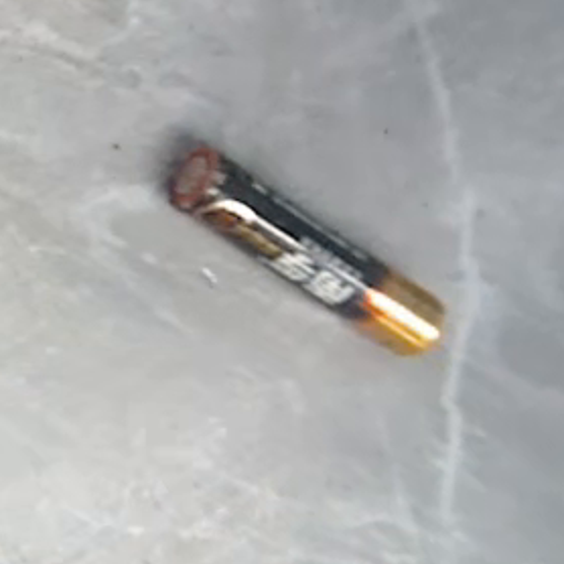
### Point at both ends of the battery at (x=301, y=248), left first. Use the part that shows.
(x=177, y=162) and (x=436, y=342)

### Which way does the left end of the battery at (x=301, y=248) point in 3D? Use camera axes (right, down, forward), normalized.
[-0.71, -0.50, -0.49]

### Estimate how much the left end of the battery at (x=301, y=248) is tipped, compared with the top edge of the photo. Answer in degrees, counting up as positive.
35

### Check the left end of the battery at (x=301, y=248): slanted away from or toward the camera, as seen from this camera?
Toward

